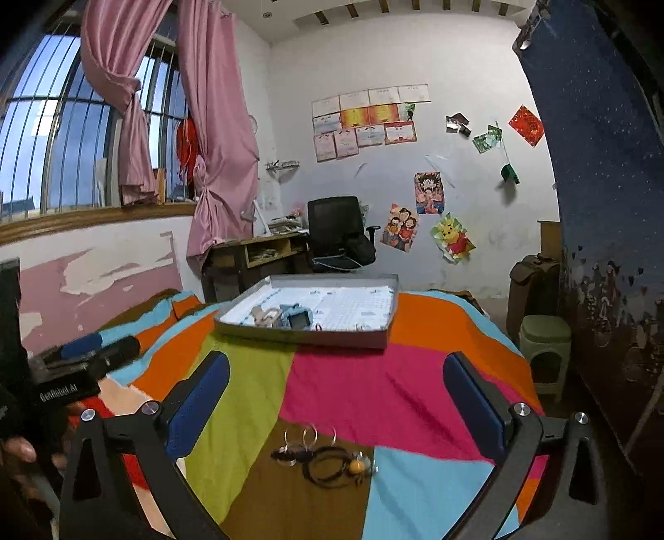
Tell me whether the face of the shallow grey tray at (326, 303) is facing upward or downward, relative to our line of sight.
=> Upward.
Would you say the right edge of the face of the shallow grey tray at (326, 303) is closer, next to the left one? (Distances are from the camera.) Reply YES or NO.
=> YES
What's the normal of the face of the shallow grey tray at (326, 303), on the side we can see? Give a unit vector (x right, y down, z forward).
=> (-0.13, -0.94, -0.31)
